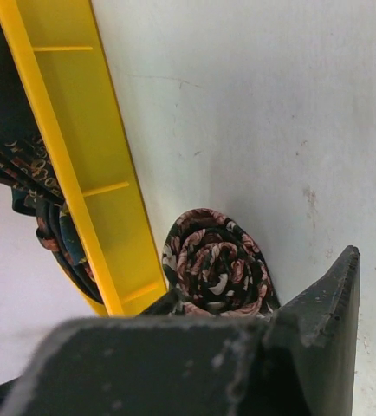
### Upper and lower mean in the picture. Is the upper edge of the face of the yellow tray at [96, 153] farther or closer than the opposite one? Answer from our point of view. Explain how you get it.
Normal (right, down, forward): x=0.61, y=0.23, z=-0.76
Result: Closer

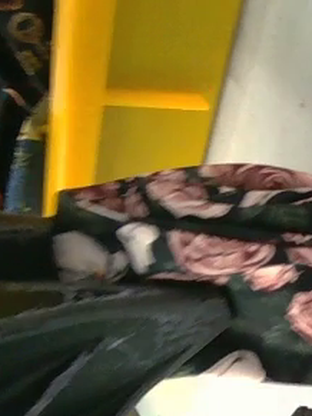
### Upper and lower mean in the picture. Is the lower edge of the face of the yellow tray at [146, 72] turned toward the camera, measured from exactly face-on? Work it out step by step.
Normal (right, down, forward): x=0.58, y=0.51, z=-0.63
Result: No

